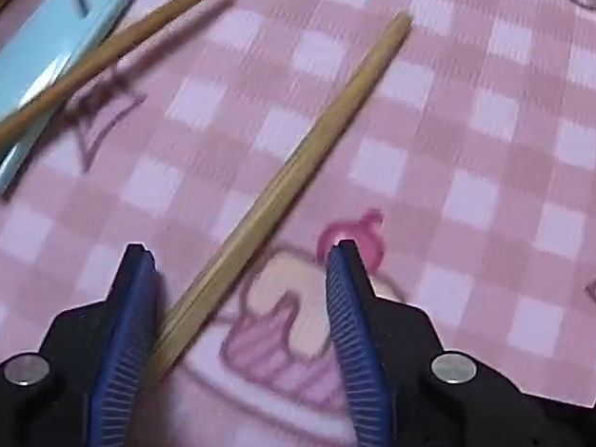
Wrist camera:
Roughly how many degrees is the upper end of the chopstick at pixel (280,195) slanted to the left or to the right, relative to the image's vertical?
37 degrees right

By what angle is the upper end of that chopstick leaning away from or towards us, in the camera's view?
17 degrees away

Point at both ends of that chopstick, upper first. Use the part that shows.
(409,14) and (145,370)

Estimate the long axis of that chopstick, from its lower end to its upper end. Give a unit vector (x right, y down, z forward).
x=0.57, y=-0.79, z=0.24

